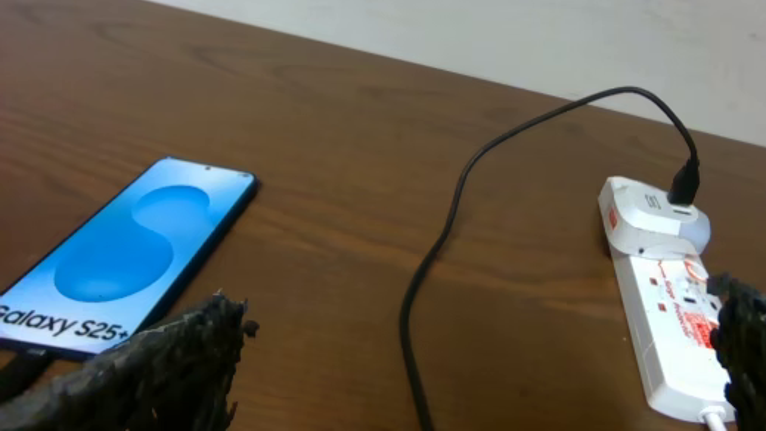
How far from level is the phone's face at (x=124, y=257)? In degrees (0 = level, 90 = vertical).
0 degrees
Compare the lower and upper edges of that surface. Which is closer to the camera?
lower
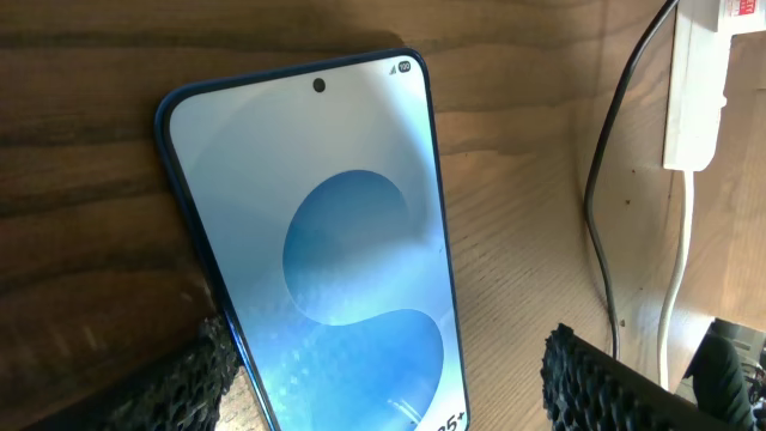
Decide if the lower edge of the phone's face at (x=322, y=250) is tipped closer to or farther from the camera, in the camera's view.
farther
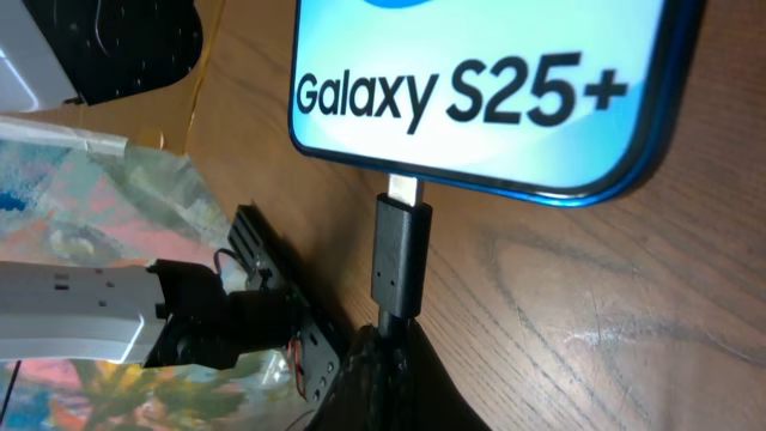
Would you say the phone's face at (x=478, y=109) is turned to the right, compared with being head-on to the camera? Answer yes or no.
no
